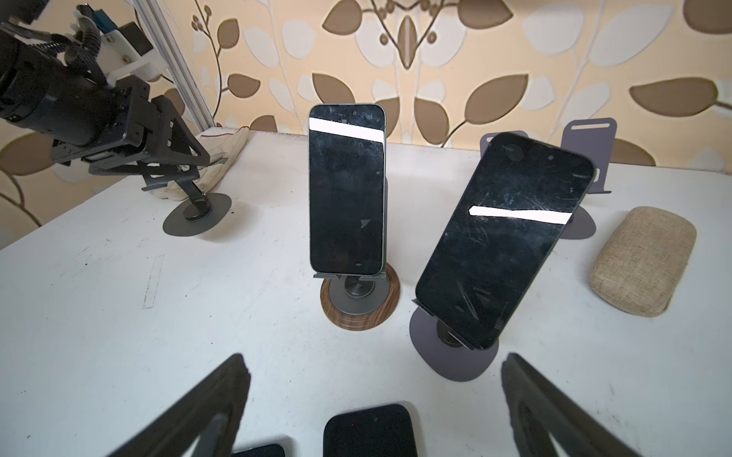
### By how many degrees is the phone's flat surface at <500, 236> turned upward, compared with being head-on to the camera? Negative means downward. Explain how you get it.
Normal (right, down, forward): x=-0.56, y=-0.06, z=-0.82
Result: 2

